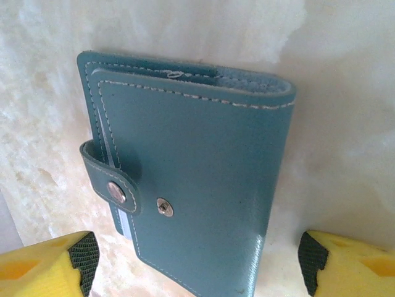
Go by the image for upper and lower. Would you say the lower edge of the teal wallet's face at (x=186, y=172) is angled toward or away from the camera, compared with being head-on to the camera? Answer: Away from the camera.
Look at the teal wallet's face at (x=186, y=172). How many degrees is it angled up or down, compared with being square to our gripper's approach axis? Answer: 6 degrees down.
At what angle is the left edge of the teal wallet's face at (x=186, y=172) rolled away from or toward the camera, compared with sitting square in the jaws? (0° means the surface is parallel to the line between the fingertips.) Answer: 31 degrees away from the camera.
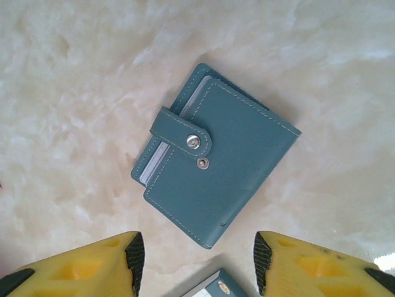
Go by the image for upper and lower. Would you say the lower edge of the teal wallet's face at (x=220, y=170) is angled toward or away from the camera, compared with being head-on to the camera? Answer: Away from the camera.
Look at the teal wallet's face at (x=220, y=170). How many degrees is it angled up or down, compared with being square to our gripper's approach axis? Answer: 19 degrees up.
